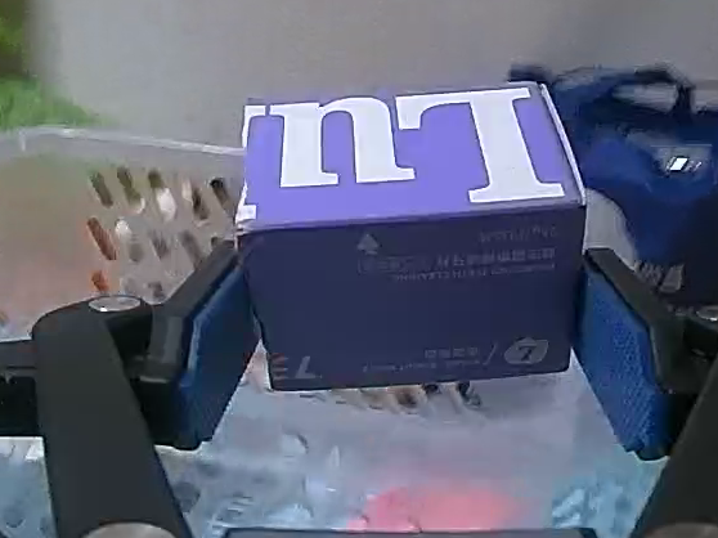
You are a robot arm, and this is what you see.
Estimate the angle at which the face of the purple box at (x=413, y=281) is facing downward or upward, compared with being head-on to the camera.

down by 31°

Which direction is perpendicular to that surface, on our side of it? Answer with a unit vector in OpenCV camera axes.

[-0.01, 0.50, -0.87]

